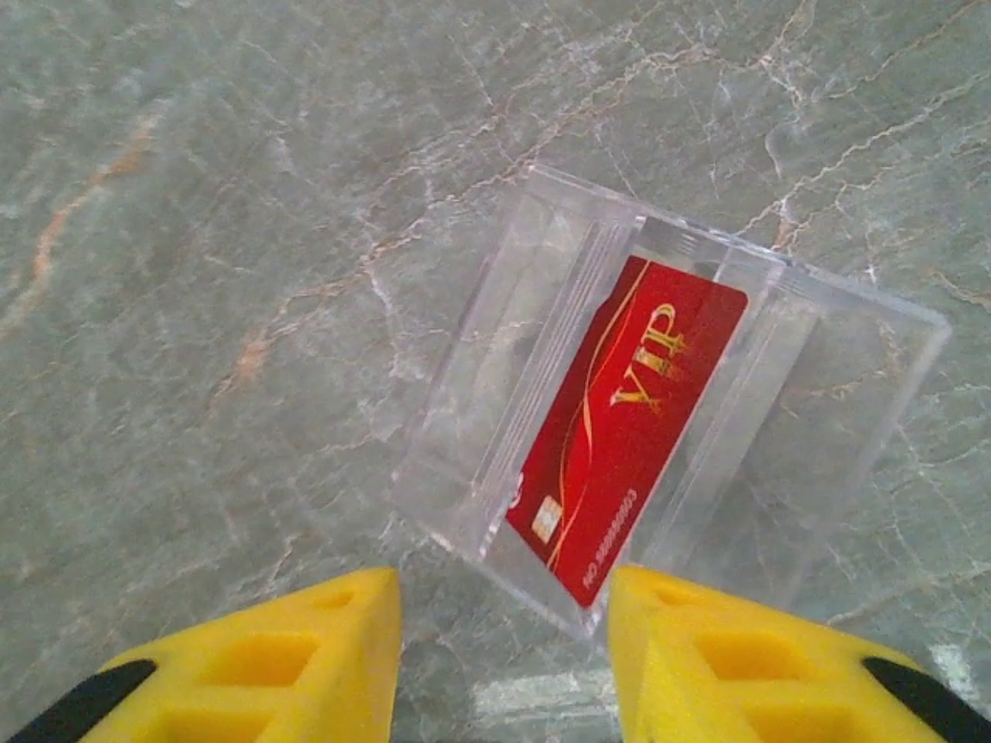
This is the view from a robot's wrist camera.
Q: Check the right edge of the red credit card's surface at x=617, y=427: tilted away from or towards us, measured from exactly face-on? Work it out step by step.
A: Normal (right, down, forward): (-0.78, -0.24, -0.58)
Result: Towards.
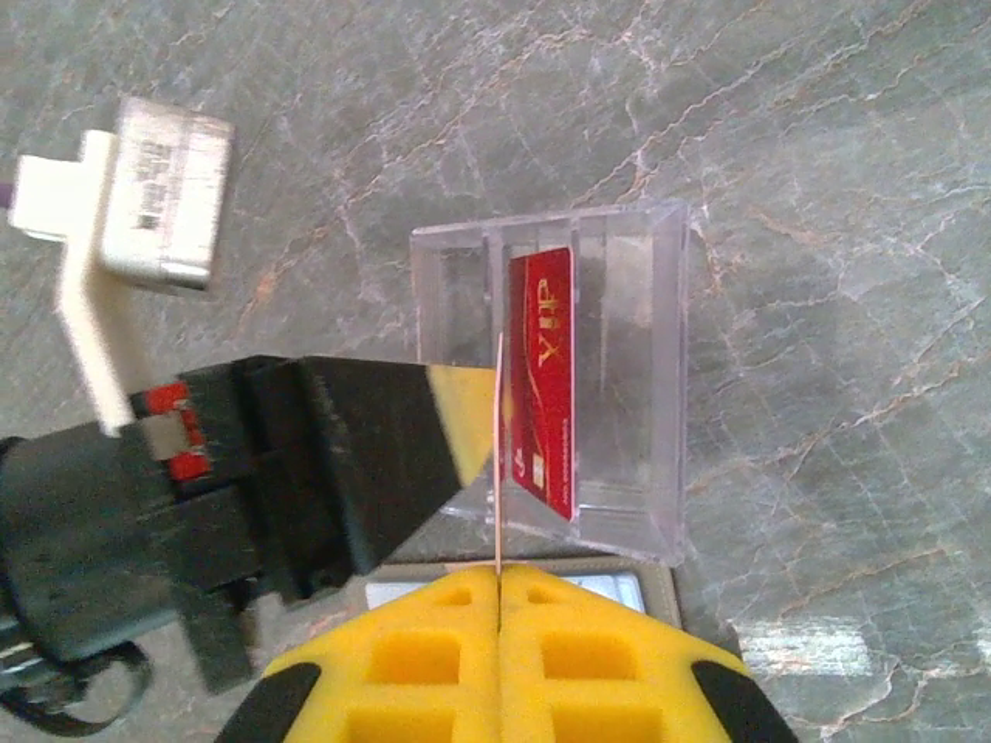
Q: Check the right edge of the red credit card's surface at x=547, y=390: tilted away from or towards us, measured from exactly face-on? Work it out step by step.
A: Normal (right, down, forward): (-0.92, 0.01, -0.40)
Result: Towards.
